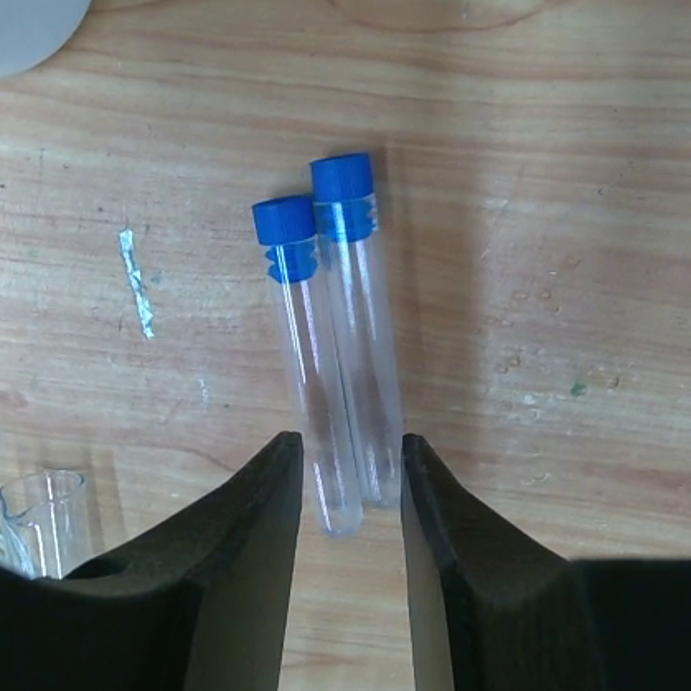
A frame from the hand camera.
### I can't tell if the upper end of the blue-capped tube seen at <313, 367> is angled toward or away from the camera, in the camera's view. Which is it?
Toward.

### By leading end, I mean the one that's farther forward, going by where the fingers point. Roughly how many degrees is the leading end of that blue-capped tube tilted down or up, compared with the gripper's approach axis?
63 degrees up.

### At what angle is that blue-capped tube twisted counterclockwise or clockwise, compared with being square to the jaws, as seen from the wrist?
8 degrees counterclockwise.

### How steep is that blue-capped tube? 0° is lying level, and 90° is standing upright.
3 degrees.

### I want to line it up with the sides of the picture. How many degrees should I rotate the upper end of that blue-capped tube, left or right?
Turn it 10 degrees right.

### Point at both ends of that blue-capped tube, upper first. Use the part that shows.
<283, 197> and <344, 536>

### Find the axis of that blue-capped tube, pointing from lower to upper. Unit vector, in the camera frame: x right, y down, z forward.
(-0.14, -0.93, -0.35)

